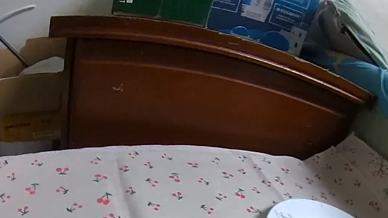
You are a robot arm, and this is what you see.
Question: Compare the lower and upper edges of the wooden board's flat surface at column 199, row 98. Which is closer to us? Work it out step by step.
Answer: Normal (right, down, forward): x=0.21, y=0.36, z=-0.91
Result: The upper edge

